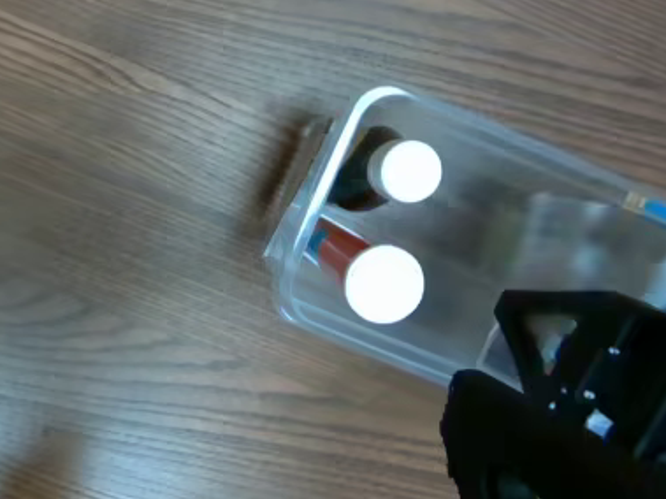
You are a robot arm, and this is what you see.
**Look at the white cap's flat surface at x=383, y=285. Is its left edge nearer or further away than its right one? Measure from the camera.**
Nearer

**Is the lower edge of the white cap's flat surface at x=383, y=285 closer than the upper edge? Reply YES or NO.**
NO

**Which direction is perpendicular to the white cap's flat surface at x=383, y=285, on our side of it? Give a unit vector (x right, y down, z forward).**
x=0.25, y=0.19, z=-0.95

